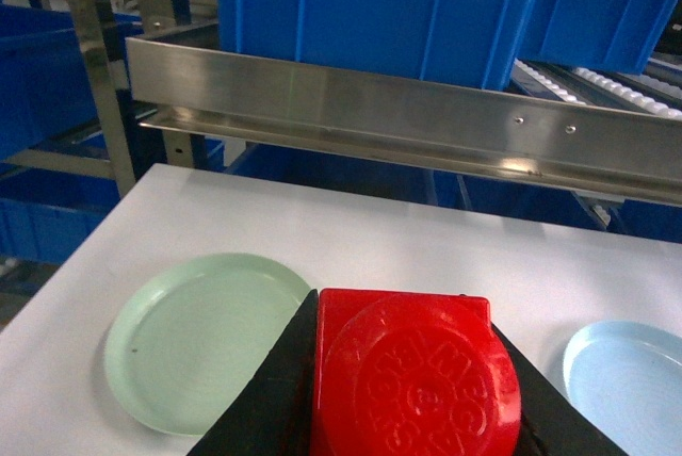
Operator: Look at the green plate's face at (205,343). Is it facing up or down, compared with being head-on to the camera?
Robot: up
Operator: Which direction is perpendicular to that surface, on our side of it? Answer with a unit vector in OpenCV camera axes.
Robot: [0.09, -0.75, -0.66]
